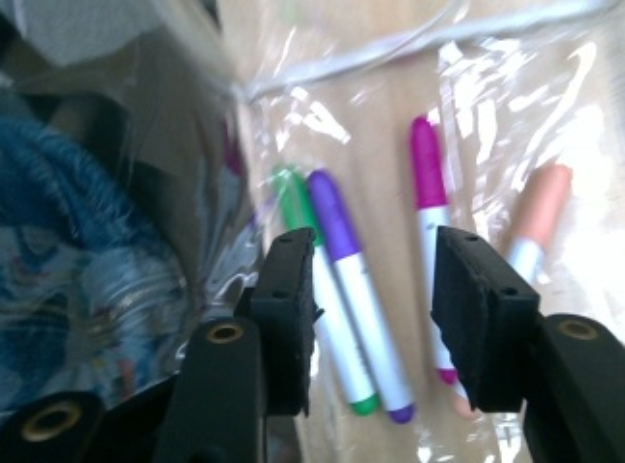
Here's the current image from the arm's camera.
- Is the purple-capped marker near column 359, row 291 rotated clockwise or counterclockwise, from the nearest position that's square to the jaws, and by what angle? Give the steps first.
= Ends: upper column 317, row 170; lower column 405, row 422
Axis, lower to upper (right, down, forward): [-0.33, -0.94, 0.04]
Fingers: [0.05, -0.31, 0.95]
Result: 21° counterclockwise
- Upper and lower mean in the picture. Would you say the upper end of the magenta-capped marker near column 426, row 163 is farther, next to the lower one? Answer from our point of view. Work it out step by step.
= Ends: upper column 420, row 118; lower column 432, row 207
Axis, lower to upper (right, down, forward): [-0.11, -0.99, 0.09]
Result: yes
